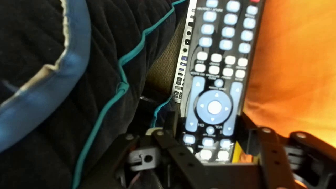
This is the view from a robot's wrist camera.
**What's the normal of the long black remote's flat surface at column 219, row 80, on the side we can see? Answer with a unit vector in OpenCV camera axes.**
[-0.05, 0.12, -0.99]

